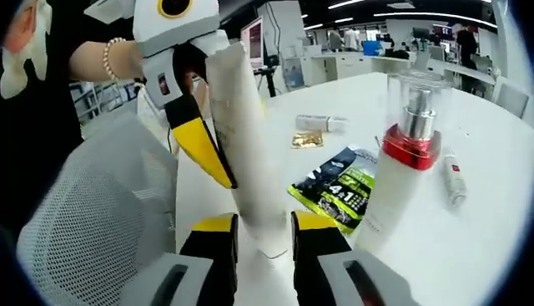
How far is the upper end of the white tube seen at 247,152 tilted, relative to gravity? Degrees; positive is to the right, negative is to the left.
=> 2
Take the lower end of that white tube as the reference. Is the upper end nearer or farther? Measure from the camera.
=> nearer
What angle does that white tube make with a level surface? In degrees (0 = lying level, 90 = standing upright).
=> 86 degrees
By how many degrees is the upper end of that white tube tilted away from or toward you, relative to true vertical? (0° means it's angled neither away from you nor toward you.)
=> 4 degrees away from me
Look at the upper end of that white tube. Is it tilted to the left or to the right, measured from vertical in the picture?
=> to the left
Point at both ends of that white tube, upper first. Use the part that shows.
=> 223,46 and 276,256
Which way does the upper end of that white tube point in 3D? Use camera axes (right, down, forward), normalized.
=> [-0.18, -0.87, -0.45]
